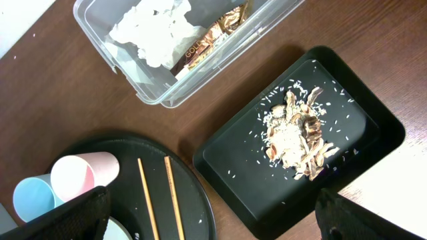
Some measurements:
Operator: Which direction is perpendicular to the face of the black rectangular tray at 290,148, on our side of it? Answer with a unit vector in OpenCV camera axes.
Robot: [-0.14, 0.04, -0.99]
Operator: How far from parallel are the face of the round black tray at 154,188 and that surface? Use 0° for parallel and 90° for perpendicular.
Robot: 1 deg.
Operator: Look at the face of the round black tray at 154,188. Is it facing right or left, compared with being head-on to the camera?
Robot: Left.
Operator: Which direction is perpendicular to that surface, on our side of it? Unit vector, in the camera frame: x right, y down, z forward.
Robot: [-0.15, 0.06, -0.99]
